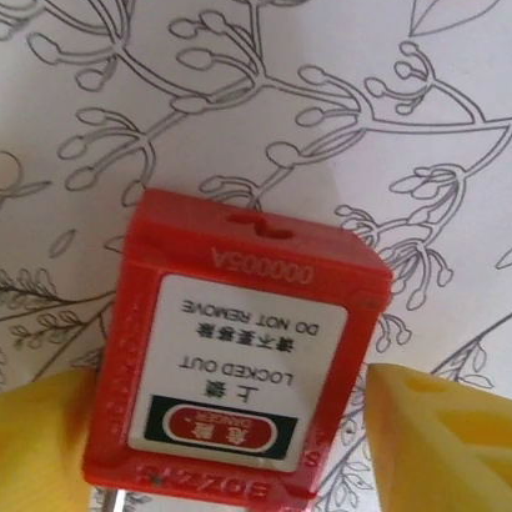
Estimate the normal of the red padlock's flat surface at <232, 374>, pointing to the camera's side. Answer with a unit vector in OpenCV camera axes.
[0.09, 0.39, -0.92]

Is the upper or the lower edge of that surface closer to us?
the upper edge

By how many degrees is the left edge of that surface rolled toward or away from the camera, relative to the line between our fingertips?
toward the camera by 1°

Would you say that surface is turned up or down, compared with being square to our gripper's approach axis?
up

